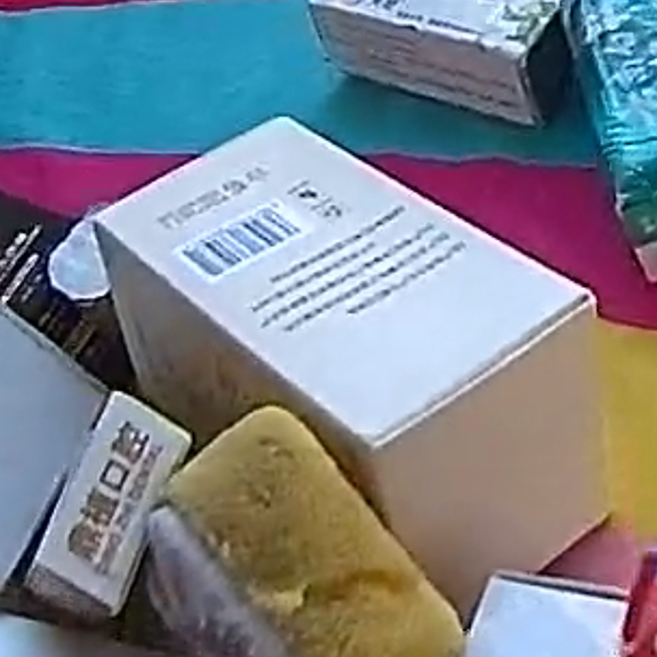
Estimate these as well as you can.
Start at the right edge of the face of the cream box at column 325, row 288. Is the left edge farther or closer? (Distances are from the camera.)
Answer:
farther
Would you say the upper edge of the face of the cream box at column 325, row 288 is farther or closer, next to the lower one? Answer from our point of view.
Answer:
farther
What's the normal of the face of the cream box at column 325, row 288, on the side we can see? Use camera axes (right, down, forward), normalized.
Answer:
[-0.16, -0.79, -0.59]
